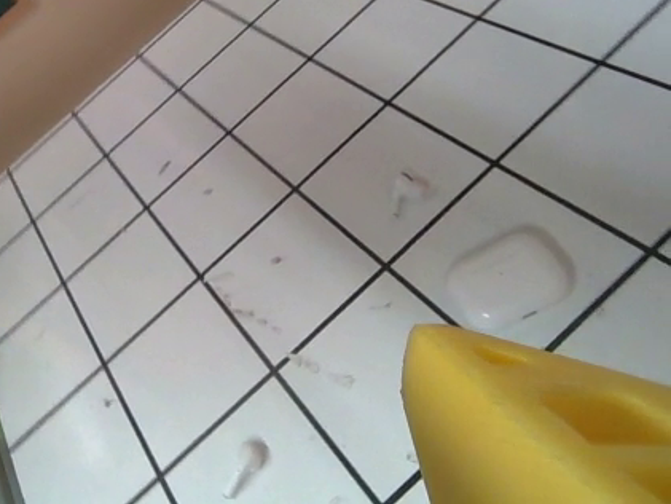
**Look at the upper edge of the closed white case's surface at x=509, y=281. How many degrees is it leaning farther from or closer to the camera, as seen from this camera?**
farther by 24 degrees

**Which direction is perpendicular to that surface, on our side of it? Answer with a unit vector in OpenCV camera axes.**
(-0.32, -0.44, -0.84)

